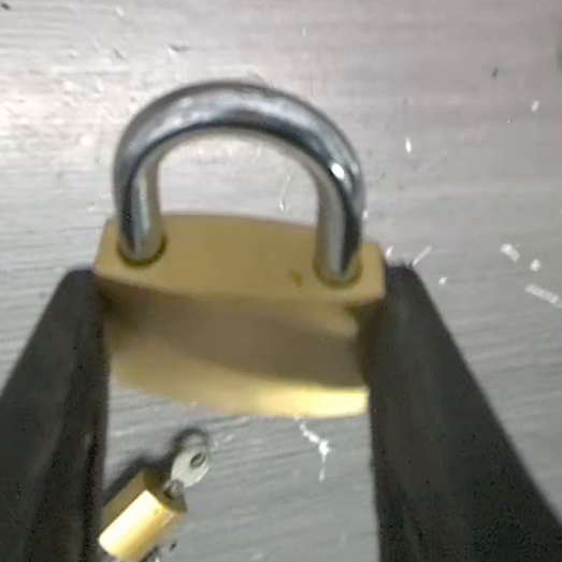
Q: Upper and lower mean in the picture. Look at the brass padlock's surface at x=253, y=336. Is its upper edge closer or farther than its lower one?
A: Closer.
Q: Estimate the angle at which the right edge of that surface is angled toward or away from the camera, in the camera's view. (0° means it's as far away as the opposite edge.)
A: 3° toward.
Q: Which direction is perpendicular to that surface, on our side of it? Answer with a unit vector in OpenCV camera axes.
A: [-0.01, 0.65, -0.76]
